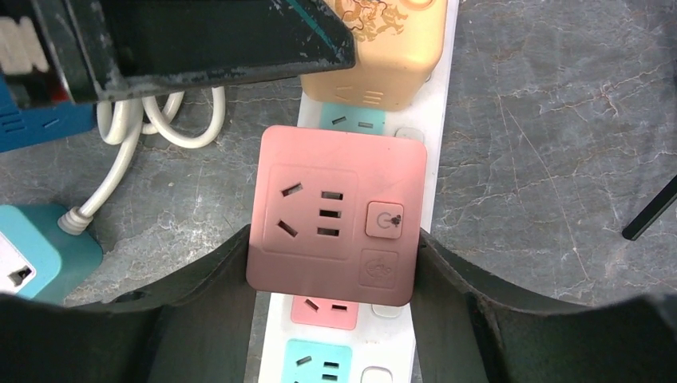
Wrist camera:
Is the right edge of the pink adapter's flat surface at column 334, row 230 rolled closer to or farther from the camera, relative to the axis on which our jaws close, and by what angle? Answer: 0°
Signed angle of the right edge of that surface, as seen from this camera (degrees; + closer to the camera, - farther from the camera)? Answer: 1
